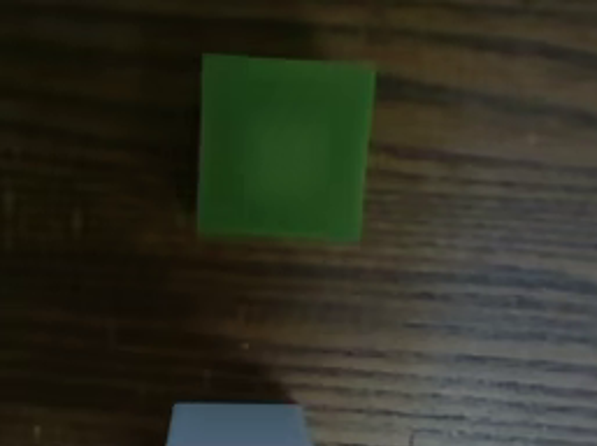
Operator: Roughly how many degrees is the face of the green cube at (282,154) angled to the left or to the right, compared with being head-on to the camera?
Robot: 5 deg to the right
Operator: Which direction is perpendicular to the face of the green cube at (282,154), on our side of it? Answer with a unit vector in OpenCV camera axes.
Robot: (0.10, 0.03, -0.99)
